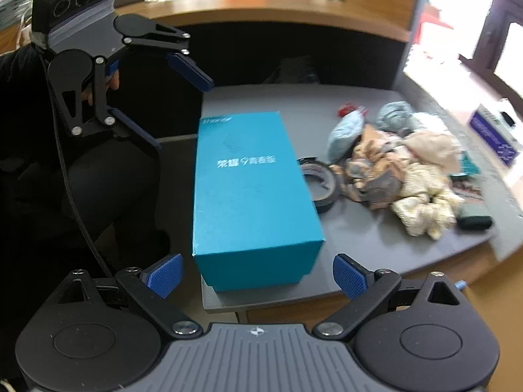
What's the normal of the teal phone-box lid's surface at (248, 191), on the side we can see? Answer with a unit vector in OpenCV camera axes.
[0.02, -0.65, -0.76]
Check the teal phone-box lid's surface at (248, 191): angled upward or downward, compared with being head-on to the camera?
up
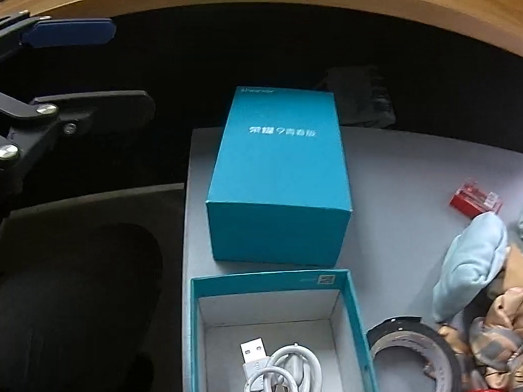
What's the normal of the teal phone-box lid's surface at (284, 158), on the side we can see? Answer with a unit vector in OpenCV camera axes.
[0.02, -0.74, -0.67]
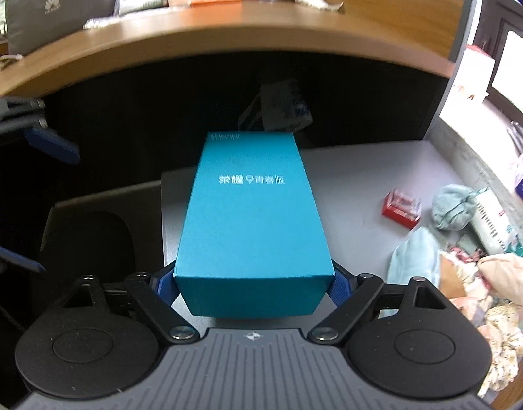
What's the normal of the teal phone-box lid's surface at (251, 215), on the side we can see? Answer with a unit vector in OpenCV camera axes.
[0.04, -0.74, -0.67]
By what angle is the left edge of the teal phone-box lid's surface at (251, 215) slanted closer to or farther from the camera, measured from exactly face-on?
closer by 1 degree
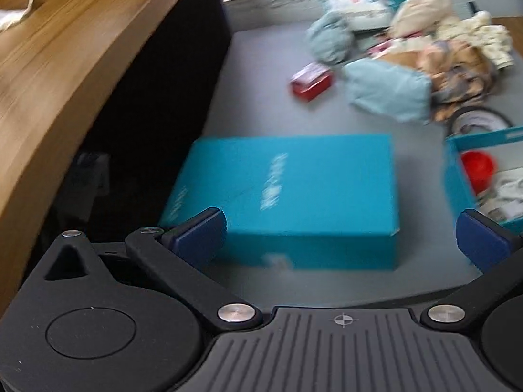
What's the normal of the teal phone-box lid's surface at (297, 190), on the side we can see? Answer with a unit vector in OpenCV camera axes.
[-0.26, -0.60, -0.76]
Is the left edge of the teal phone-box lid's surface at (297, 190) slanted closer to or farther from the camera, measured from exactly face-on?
farther
